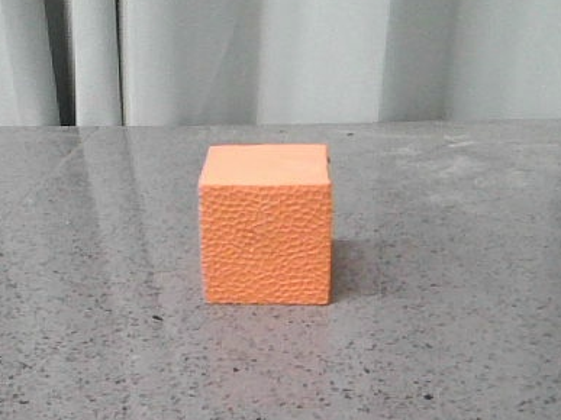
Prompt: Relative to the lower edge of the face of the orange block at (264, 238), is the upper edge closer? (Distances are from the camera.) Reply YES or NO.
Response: YES

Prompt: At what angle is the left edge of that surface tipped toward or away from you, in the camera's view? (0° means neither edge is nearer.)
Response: 2 deg away from me

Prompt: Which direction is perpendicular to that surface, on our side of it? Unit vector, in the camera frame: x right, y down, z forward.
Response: x=-0.02, y=0.38, z=-0.93

